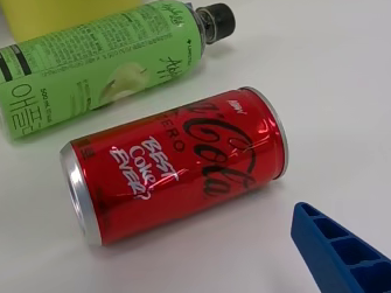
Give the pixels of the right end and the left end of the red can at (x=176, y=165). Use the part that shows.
(x=281, y=126) and (x=72, y=202)
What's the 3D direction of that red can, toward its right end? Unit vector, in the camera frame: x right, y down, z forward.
(0.89, -0.33, 0.32)
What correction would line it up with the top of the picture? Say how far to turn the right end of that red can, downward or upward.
turn it downward by 20 degrees
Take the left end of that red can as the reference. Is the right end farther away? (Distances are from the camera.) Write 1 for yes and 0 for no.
1
